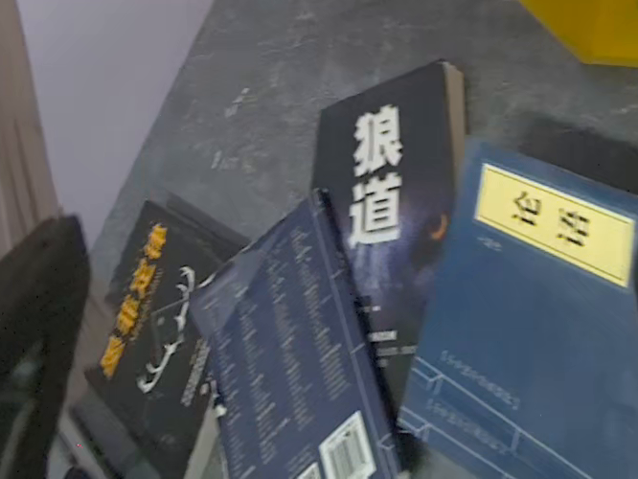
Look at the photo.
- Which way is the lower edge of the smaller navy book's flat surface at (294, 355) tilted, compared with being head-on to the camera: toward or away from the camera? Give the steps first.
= Normal (right, down, forward): [-0.64, -0.27, -0.72]
Result: Toward.
